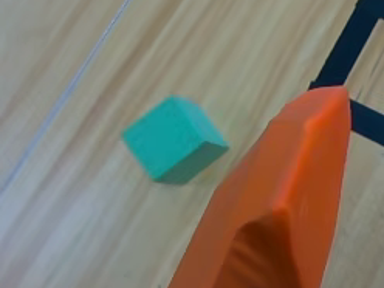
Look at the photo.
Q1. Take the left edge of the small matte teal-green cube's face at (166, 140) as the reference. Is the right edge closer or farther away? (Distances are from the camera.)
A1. closer

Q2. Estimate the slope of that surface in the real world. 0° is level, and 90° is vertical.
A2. 1°

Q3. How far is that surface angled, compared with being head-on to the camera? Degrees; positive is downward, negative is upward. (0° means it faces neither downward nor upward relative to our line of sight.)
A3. -8

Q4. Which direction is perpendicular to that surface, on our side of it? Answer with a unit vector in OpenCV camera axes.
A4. [-0.43, -0.12, -0.90]

